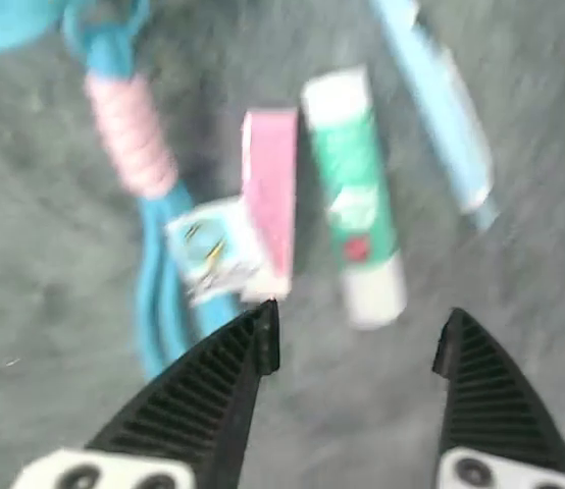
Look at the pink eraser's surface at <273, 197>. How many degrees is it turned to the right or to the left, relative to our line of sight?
1° to the left
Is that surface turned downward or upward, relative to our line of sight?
downward
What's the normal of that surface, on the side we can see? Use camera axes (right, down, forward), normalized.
[0.00, 0.29, -0.96]
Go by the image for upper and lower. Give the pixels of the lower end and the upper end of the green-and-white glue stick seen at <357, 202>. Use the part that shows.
<384, 326> and <330, 73>
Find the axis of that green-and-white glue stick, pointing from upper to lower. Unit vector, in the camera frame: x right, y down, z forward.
[0.25, 0.92, 0.29]
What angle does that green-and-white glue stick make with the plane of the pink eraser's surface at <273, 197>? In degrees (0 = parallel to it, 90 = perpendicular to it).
0°
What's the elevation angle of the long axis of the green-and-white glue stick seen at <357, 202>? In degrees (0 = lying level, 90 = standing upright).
1°
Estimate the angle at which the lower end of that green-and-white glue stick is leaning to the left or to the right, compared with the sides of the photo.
12° to the right
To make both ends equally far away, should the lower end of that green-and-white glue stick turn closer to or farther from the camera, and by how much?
turn it 15° closer to the camera
